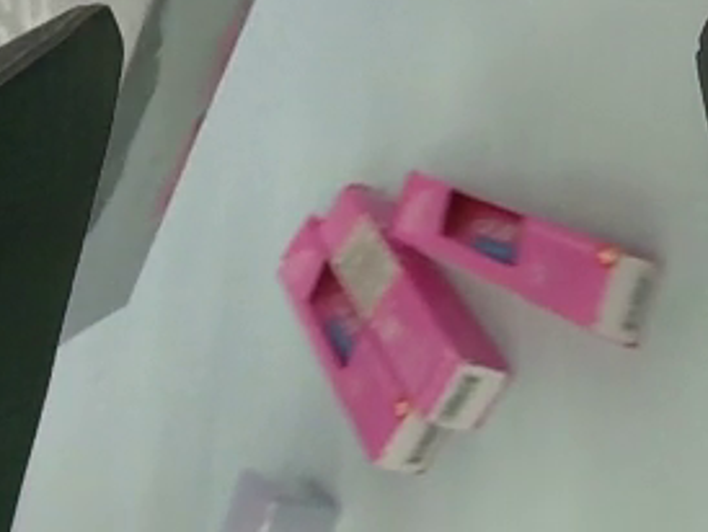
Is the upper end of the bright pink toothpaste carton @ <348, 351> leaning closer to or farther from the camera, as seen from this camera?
Farther from the camera.

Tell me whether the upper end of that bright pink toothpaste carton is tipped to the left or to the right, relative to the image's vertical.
To the left.

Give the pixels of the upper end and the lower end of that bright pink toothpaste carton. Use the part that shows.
<285, 235> and <416, 475>

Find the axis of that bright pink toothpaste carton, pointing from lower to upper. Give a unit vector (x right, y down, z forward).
(-0.37, -0.56, 0.74)

